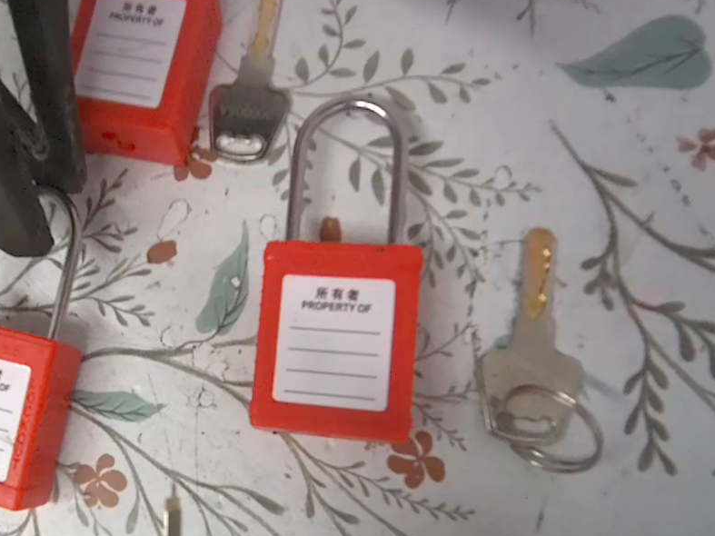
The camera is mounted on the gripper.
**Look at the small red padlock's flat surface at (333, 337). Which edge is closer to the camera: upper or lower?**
Lower

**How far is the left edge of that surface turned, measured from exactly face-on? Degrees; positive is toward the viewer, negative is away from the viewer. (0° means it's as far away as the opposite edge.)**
1

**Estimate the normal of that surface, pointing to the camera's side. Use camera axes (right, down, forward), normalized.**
x=0.05, y=-0.28, z=-0.96

